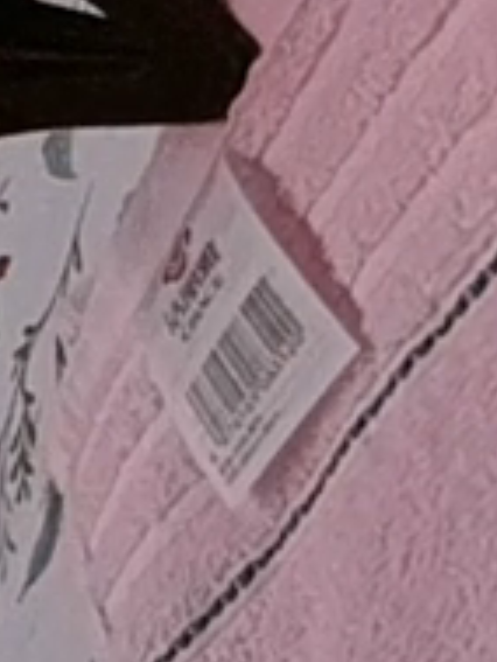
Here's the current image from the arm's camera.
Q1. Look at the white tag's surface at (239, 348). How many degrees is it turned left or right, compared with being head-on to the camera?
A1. Left by 46 degrees

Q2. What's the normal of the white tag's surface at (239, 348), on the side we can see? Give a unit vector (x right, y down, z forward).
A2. (-0.72, 0.00, -0.70)

